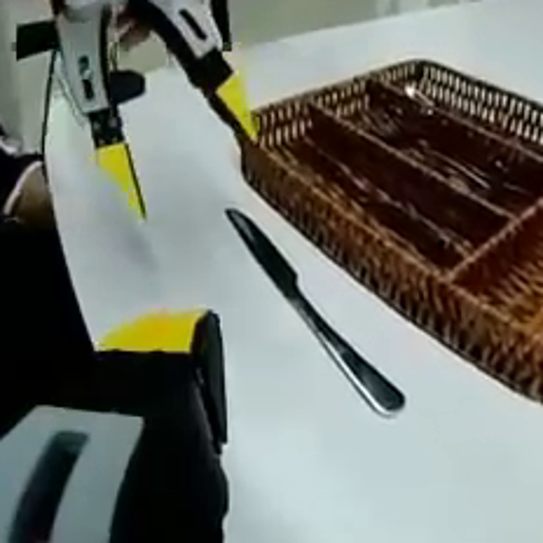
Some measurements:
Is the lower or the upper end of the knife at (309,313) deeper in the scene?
the upper end
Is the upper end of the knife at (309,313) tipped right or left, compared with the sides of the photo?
left
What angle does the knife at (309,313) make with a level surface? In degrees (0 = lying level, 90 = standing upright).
0 degrees
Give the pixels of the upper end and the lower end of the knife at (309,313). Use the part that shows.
(233,205) and (396,413)
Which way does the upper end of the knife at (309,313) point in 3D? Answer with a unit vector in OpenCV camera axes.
(-0.42, -0.59, 0.69)
